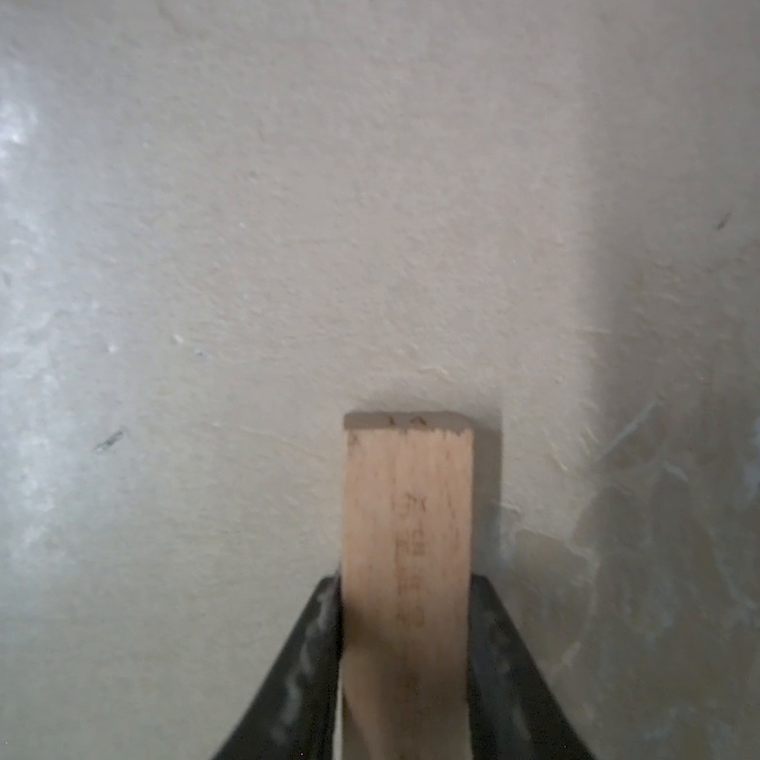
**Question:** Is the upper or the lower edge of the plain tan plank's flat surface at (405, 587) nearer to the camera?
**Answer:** Upper.

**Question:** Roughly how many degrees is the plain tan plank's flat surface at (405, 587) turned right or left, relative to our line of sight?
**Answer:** Right by 5 degrees.

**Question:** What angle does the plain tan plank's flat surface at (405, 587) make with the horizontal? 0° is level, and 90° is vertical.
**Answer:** 3 degrees.

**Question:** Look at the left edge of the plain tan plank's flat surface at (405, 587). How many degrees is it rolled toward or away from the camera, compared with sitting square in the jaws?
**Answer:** Toward by 4 degrees.

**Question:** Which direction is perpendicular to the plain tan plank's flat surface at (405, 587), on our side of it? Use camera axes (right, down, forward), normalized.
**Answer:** [0.03, 0.11, -0.99]

